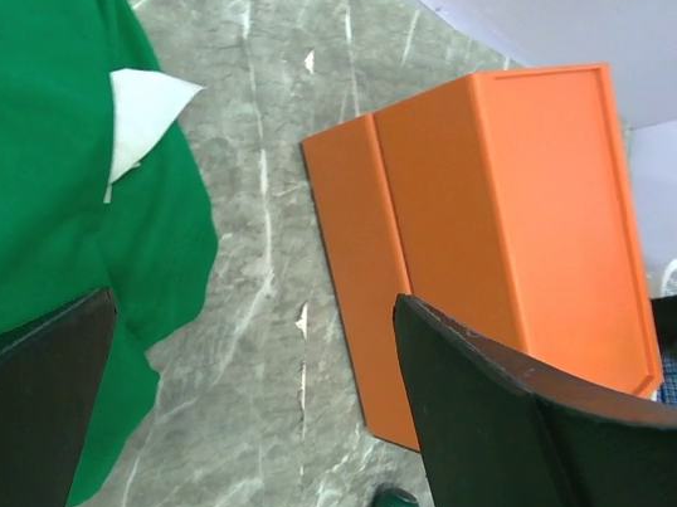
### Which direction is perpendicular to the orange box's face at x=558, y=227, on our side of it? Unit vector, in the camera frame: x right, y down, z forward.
[0.67, -0.05, -0.74]

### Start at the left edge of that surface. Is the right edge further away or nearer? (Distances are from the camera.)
further away

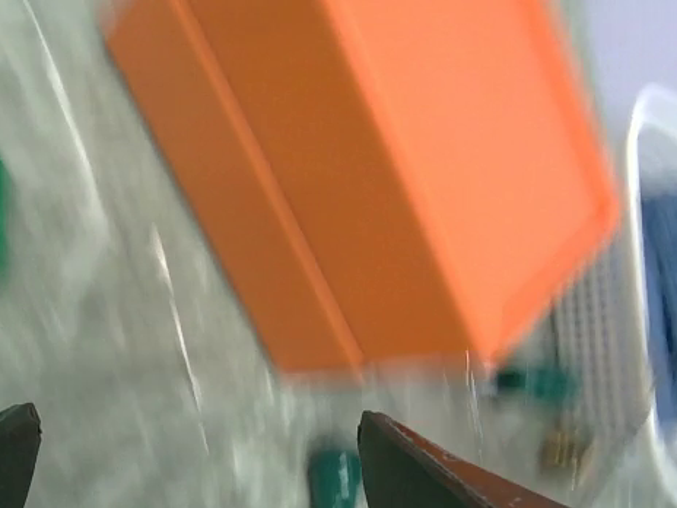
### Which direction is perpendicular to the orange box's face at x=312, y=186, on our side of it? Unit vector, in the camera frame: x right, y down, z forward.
[-0.58, 0.40, -0.71]

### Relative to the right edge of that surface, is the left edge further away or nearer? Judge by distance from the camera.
further away

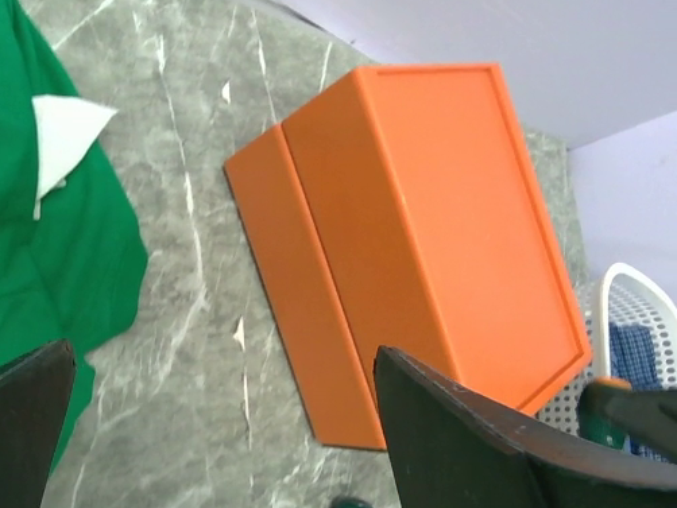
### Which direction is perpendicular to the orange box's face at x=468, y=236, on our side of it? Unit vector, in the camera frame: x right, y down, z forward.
[0.69, -0.23, -0.69]

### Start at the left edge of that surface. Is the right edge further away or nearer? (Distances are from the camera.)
further away

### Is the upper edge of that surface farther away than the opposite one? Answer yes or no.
yes

